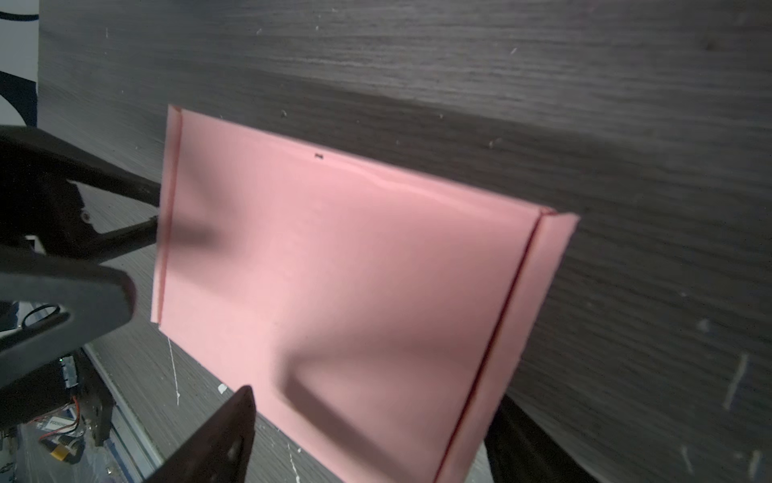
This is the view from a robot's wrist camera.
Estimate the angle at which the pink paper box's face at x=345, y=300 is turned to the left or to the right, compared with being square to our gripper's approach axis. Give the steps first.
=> Normal (right, down, forward): (-0.37, 0.05, -0.93)
Fingers: (-0.07, -0.44, 0.89)
Result: To the left by 28 degrees
